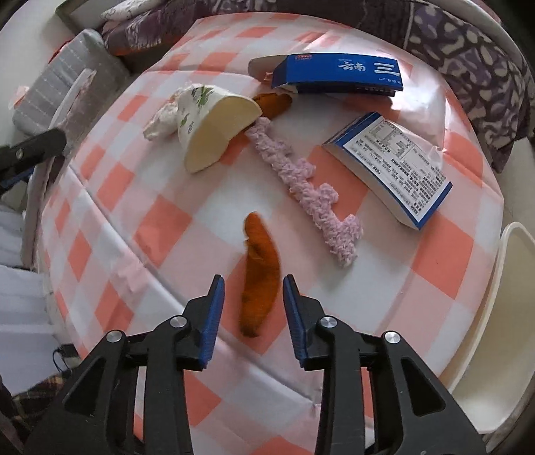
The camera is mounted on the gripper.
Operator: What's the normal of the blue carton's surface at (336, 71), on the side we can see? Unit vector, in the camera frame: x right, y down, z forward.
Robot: x=-0.32, y=0.01, z=-0.95
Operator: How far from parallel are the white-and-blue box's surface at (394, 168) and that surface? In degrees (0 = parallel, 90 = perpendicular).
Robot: 16°
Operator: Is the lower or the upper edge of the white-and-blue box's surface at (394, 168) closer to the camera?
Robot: lower
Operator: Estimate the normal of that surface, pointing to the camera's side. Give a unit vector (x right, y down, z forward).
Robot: x=-0.22, y=-0.25, z=-0.94
